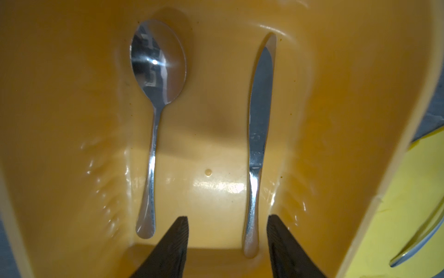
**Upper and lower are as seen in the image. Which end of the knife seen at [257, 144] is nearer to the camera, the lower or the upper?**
The upper end.

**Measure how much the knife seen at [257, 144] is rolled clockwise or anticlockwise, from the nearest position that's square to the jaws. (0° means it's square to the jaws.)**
1° clockwise.

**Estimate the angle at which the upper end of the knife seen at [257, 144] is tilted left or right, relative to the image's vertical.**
5° right.

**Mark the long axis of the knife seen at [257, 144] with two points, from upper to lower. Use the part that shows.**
[267, 34] and [247, 257]

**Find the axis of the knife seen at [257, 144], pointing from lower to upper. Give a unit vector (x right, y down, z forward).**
x=0.02, y=-0.94, z=-0.33

